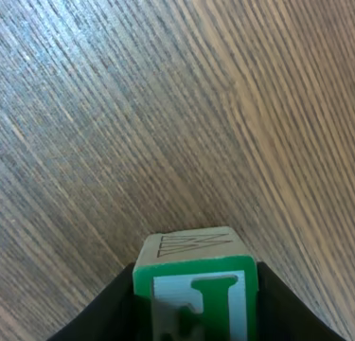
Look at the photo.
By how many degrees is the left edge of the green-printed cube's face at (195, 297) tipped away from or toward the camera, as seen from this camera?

5° toward

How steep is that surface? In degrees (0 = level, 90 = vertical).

11°

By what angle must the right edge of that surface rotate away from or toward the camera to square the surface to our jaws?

turn it 5° toward the camera

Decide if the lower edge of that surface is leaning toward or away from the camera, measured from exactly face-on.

away

